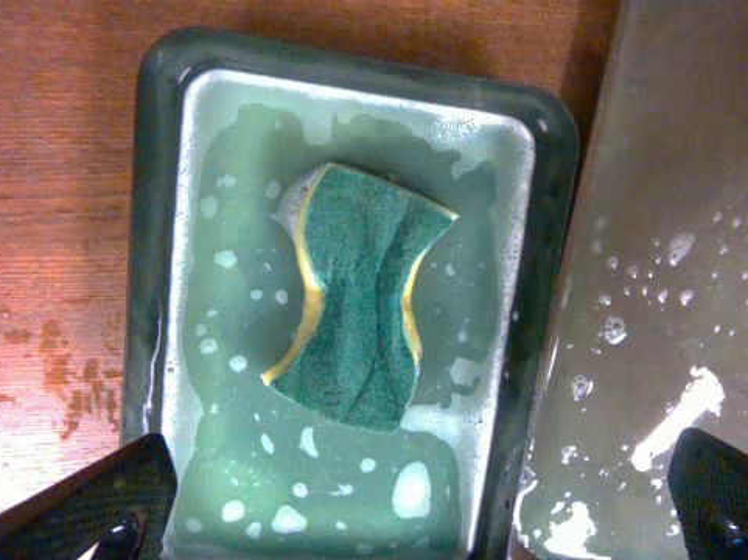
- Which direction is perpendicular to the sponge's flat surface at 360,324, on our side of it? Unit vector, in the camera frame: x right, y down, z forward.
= x=0.11, y=0.03, z=-0.99
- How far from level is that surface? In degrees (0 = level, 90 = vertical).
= 7 degrees
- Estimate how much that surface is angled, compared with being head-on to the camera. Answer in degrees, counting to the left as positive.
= -5
